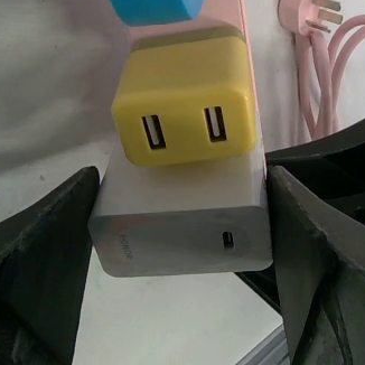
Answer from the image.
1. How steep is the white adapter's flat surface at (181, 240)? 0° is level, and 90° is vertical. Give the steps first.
Normal (right, down, forward): [-0.07, 0.60, -0.80]
Up: [0.73, 0.32, -0.60]
Result: 51°
